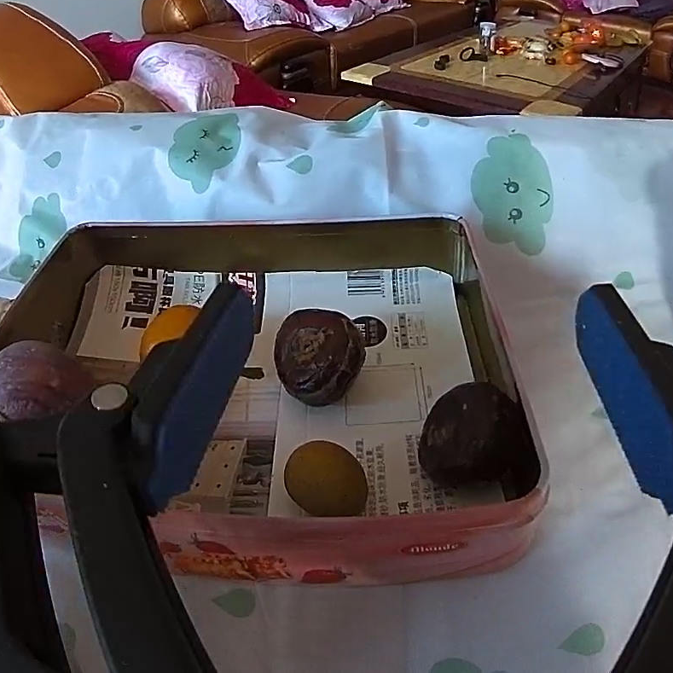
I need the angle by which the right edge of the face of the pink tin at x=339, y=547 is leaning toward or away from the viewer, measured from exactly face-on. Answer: Toward by 1 degree
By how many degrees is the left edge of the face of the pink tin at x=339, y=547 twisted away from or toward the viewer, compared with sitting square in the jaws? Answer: Toward by 5 degrees
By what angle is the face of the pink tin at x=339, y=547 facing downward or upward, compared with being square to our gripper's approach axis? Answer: Down by 7 degrees
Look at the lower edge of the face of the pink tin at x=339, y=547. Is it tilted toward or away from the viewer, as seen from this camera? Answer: Away
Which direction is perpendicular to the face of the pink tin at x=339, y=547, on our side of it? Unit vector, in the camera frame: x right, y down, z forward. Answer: x=-0.03, y=0.67, z=-0.74
